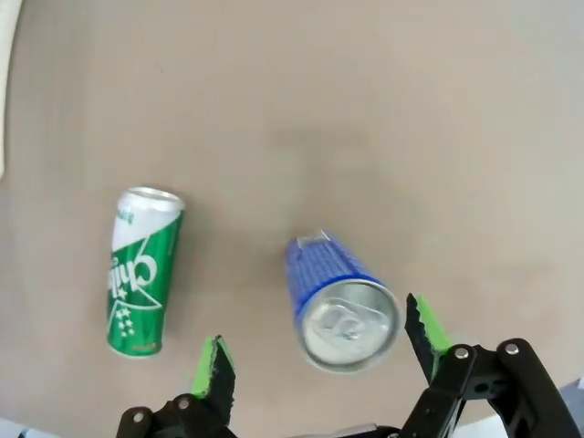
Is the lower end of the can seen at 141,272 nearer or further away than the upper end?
further away

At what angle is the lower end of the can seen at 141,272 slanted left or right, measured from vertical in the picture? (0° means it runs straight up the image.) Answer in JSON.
{"direction": "left", "degrees": 7}

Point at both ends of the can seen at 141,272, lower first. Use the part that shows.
135,357 and 155,188

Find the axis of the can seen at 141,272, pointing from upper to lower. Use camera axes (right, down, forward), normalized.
(-0.24, 0.97, 0.10)

